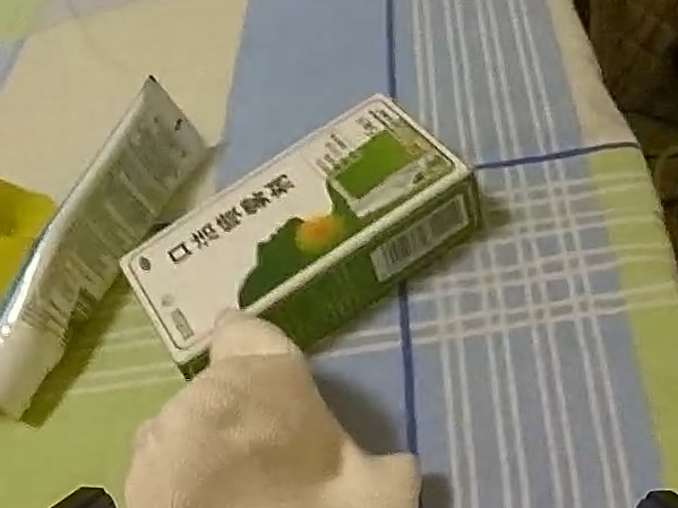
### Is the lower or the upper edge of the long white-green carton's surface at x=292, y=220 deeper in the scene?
Upper.

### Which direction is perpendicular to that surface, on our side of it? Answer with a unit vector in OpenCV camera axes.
x=-0.25, y=-0.59, z=-0.76

